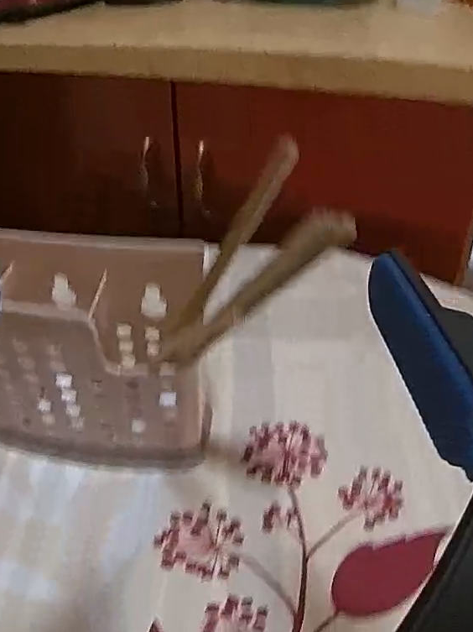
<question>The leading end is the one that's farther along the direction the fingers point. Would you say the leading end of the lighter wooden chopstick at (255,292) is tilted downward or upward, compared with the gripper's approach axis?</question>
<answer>down</answer>
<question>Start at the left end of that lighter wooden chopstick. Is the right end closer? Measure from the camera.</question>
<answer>yes</answer>
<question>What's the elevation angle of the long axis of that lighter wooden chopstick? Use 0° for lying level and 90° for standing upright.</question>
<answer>55°</answer>
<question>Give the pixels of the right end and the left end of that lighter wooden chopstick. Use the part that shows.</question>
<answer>(345,210) and (161,369)</answer>
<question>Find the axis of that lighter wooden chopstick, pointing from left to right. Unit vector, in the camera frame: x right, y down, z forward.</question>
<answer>(0.45, -0.38, -0.81)</answer>
